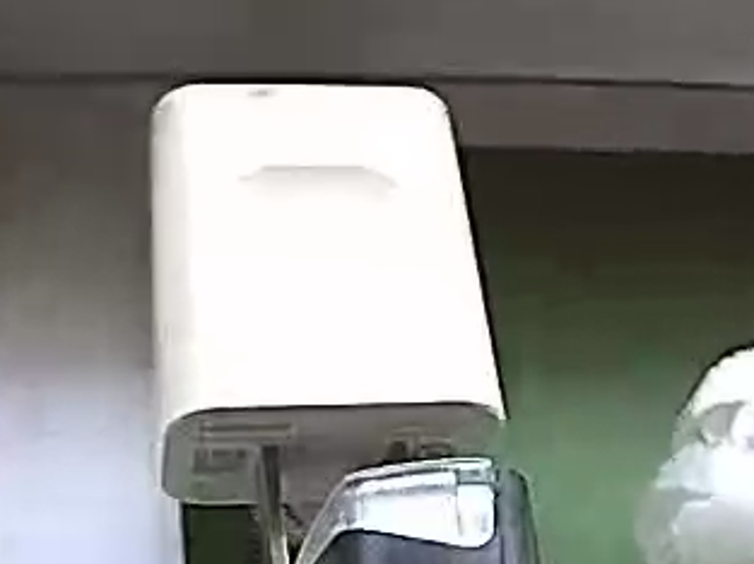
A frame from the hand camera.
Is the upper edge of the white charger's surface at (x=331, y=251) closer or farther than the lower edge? farther
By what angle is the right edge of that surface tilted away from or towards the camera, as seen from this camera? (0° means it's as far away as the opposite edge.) 9° away
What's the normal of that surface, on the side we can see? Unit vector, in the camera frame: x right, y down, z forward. (0.14, -0.58, -0.80)
